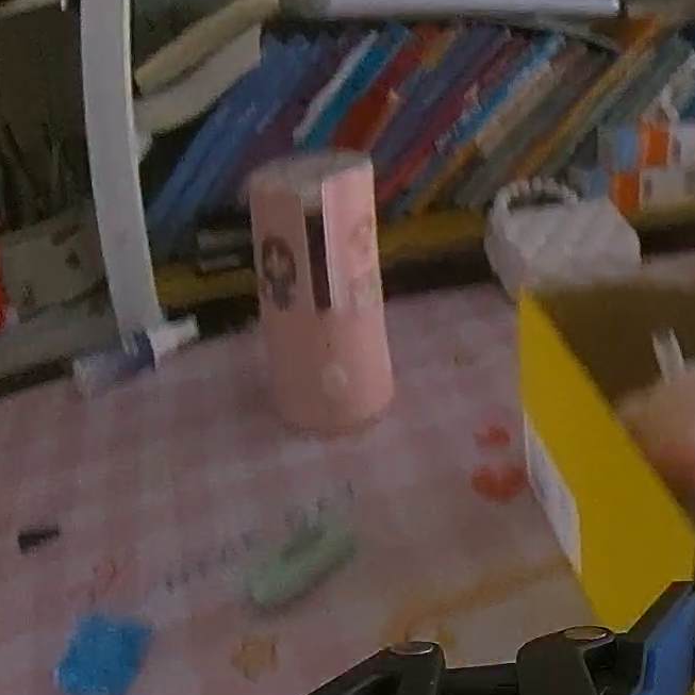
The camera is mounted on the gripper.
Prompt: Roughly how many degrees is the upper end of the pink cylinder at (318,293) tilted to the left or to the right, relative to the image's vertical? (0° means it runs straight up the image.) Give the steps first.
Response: Ends: upper (312,152); lower (335,433)
Result: 5° left

